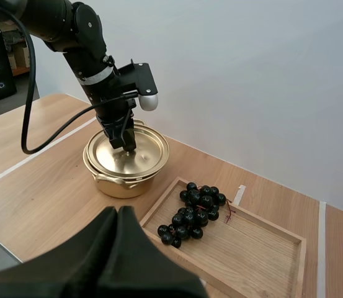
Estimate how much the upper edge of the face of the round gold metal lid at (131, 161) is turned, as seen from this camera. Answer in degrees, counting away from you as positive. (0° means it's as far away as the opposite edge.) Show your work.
Normal (right, down, forward): x=0.14, y=-0.79, z=-0.59
Result: 49

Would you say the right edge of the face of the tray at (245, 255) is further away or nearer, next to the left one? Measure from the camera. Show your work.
Normal (right, down, forward): x=0.14, y=-0.78, z=-0.60
Result: Further away

